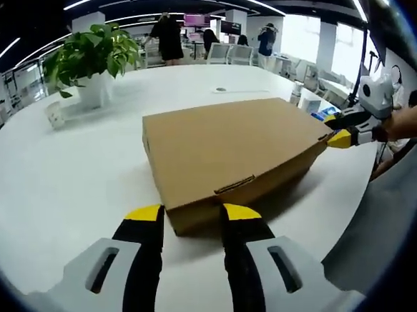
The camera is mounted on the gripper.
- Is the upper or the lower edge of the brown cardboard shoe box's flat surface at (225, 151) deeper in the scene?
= upper
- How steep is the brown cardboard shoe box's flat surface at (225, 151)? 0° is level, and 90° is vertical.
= 2°
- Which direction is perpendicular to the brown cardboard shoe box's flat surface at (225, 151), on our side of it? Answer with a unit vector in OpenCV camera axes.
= (0.05, -0.72, -0.69)
